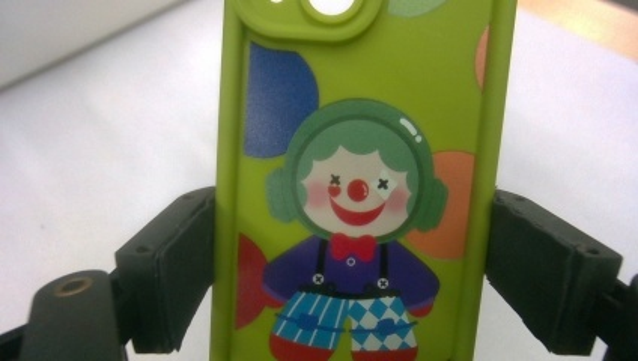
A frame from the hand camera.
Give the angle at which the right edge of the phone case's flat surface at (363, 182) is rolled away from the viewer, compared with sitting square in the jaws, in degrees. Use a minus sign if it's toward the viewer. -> -2
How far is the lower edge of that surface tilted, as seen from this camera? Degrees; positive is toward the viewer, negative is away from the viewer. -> -7
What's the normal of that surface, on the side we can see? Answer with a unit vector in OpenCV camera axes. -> (-0.02, 0.11, -0.99)
